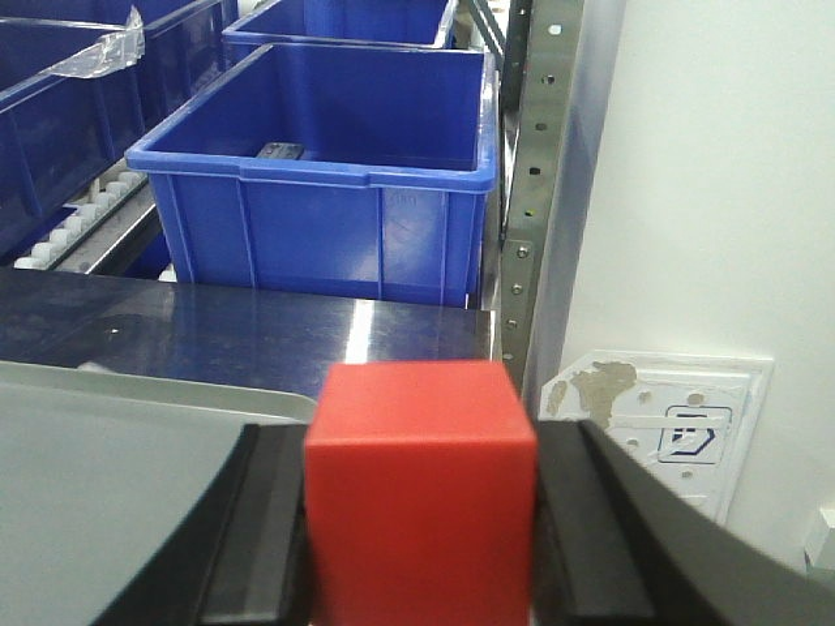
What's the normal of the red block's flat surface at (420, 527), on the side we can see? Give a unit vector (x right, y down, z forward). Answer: (0.01, 0.33, -0.94)
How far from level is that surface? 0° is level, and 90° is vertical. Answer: 82 deg
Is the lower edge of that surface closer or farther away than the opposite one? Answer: Farther away
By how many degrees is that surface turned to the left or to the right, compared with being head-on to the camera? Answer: 1 deg to the right
